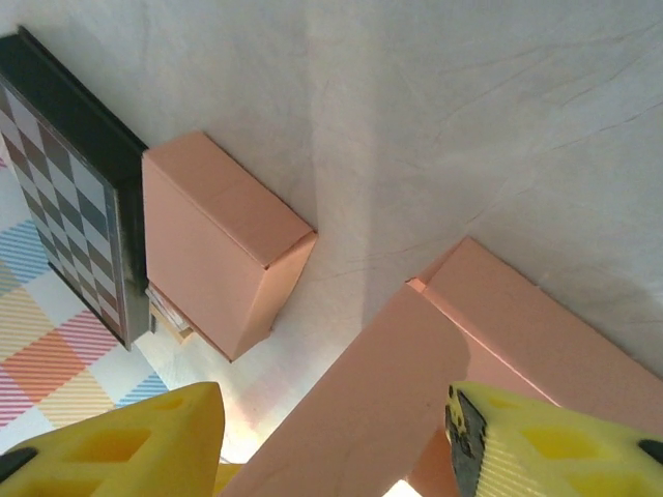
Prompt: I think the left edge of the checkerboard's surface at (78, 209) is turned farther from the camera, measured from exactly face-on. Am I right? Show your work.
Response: Normal (right, down, forward): x=-0.58, y=0.52, z=-0.63
Result: Yes

